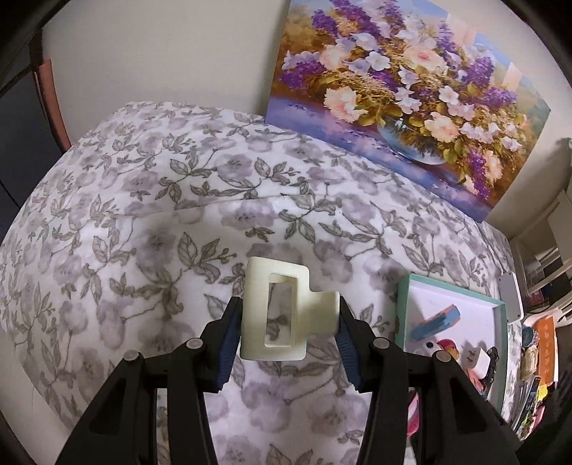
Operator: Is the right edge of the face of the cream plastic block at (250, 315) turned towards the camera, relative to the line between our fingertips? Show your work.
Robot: Normal (right, down, forward): (0.25, -0.30, -0.92)
Line between the fingertips: (1.00, 0.01, 0.02)
Result: No
